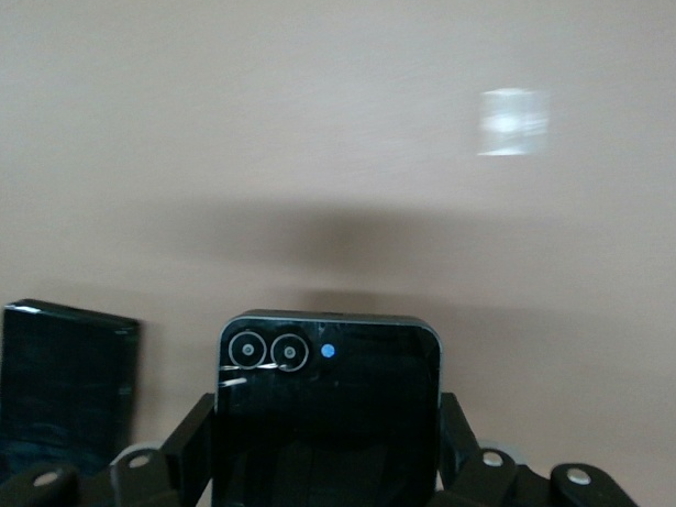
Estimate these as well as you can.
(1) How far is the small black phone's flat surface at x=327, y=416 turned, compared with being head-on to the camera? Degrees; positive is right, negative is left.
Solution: -4
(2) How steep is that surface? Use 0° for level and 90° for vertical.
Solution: 12°
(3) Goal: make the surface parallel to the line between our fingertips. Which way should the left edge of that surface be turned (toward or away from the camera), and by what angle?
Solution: 0°
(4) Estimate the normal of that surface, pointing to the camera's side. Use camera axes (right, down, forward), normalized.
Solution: [-0.04, 0.00, -1.00]
